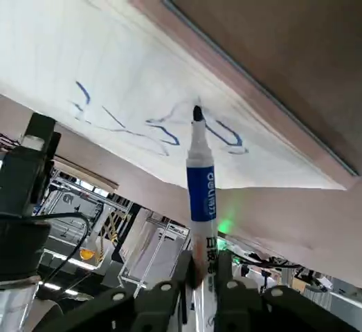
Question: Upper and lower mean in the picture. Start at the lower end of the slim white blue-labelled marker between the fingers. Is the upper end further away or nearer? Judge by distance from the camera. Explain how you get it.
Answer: Ends: upper (197, 106); lower (209, 331)
Axis, lower to upper (right, down, forward): x=-0.06, y=-0.98, z=-0.17
Result: Nearer.

